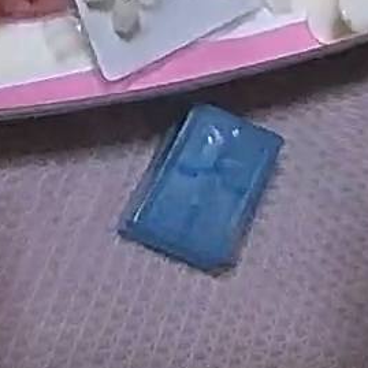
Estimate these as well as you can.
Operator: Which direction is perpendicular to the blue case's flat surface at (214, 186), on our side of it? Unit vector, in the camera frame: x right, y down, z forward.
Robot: [0.21, -0.08, -0.98]
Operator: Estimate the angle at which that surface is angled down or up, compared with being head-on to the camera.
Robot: 4 deg up.
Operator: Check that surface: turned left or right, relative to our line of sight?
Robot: Right.
